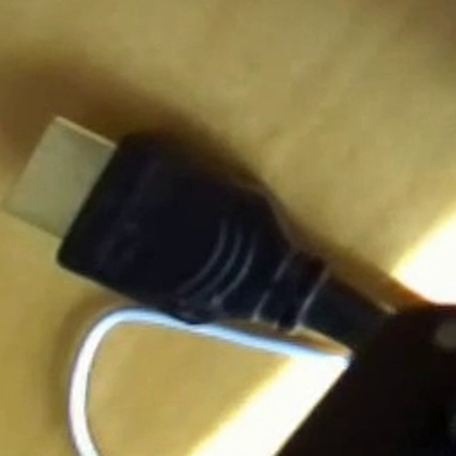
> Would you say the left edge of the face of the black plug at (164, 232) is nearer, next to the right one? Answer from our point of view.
No.
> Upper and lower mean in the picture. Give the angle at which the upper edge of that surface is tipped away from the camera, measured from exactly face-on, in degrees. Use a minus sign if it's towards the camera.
1
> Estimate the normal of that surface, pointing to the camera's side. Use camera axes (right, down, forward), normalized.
x=-0.27, y=-0.02, z=-0.96
